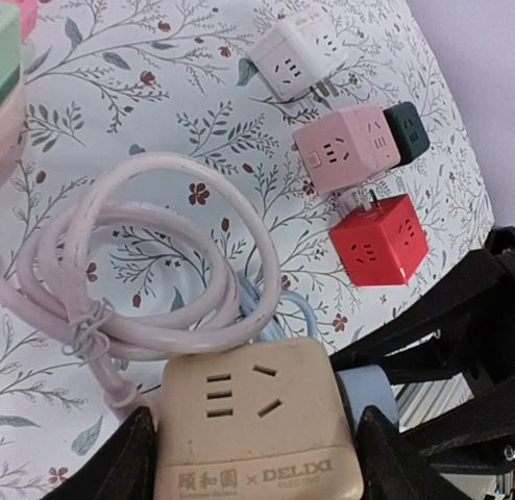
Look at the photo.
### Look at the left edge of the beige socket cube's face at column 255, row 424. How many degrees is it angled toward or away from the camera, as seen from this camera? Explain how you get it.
Normal (right, down, forward): (-0.10, -0.79, -0.60)
Result: 7° away

